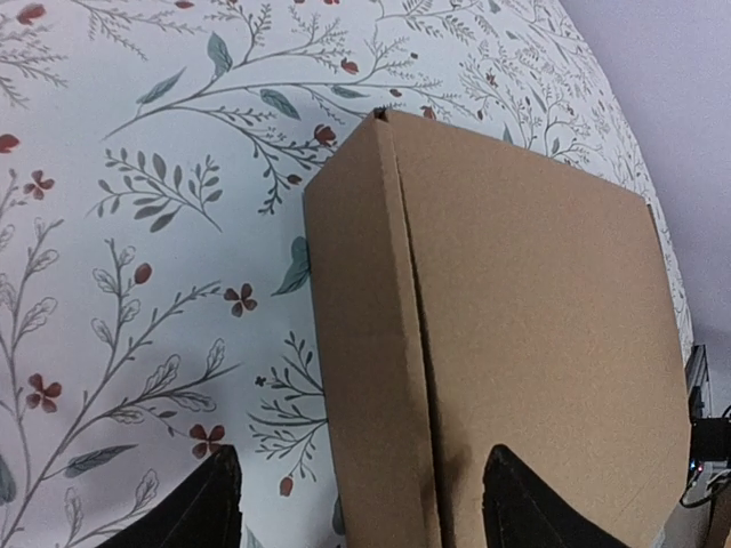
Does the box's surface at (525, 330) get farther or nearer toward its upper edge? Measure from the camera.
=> farther
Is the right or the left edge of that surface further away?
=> the right edge
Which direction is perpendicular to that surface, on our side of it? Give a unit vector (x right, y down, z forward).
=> x=0.48, y=-0.22, z=-0.85
